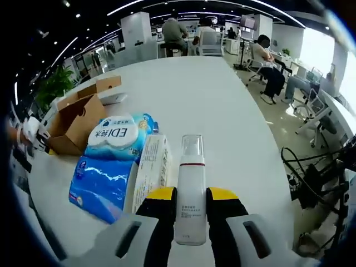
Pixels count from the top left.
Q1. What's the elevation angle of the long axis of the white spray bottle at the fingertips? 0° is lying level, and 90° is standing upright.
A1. 4°.

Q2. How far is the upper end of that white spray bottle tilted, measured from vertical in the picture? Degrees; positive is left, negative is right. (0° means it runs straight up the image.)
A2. -2

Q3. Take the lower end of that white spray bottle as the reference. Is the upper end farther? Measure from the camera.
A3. Yes.

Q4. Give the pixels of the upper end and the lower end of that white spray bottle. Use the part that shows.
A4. (192, 135) and (189, 244)

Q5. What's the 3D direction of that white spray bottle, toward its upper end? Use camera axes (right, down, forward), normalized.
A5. (0.08, -0.79, 0.60)

